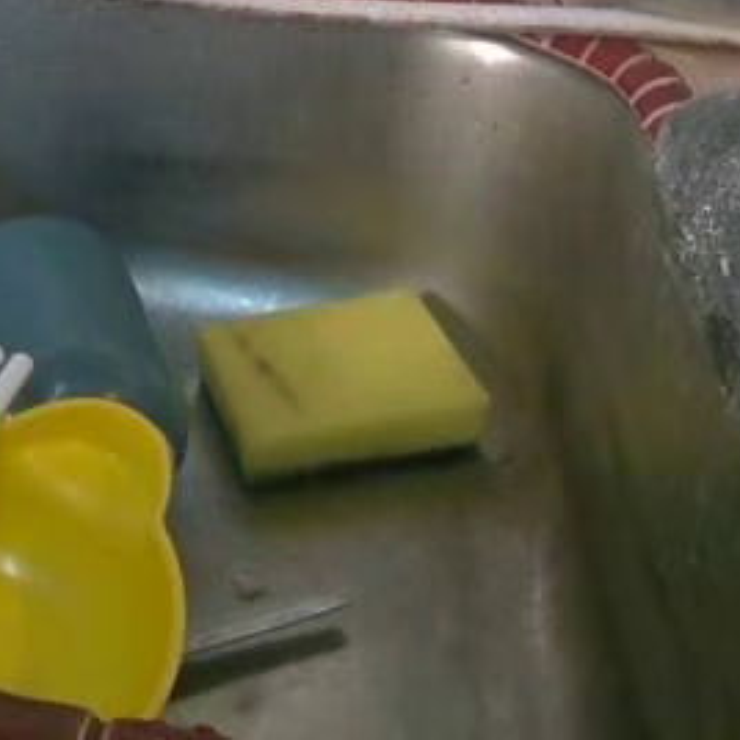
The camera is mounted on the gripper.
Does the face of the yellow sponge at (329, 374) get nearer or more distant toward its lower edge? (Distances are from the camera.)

nearer

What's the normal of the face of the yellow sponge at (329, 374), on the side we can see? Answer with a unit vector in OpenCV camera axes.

(0.08, -0.69, -0.72)

